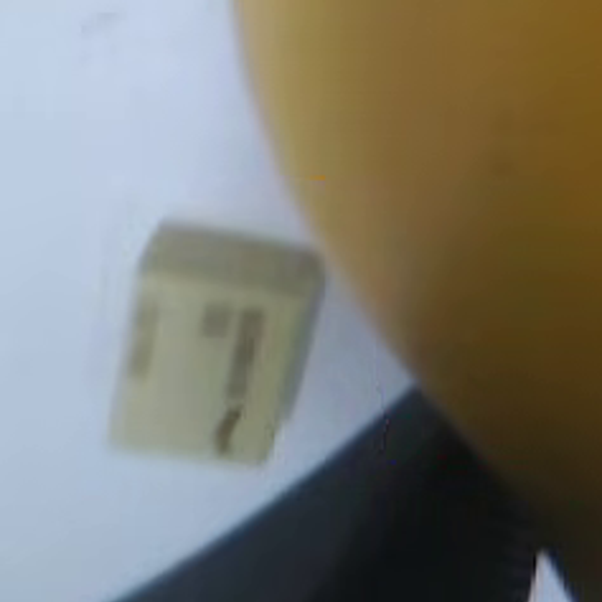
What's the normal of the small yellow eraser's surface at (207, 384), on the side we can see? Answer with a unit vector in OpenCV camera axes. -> [-0.19, 0.64, -0.75]
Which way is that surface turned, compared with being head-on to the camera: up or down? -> down
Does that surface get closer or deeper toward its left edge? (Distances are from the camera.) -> deeper
